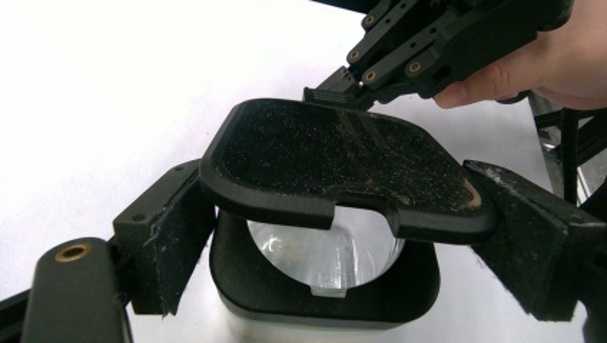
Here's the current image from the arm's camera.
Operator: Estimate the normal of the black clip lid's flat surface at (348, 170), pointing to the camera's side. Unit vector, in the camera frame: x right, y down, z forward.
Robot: [0.13, -0.82, -0.56]
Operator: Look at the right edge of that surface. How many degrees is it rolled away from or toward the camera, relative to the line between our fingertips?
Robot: 8 deg away
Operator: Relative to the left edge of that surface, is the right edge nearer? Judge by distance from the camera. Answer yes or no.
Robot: no
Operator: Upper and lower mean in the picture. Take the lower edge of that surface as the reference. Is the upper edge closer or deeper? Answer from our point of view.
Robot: deeper
